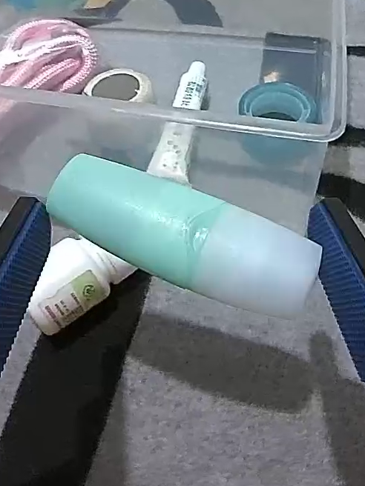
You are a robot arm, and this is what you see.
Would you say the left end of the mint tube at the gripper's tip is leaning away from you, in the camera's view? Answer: Yes.
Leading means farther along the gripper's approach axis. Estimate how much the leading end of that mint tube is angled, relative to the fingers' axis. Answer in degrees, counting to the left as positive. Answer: 62
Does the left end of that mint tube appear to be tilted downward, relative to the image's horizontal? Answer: No.
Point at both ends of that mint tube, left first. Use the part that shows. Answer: (56, 177) and (311, 289)
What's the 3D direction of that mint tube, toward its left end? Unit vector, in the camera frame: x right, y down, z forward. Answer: x=-0.88, y=-0.40, z=0.27
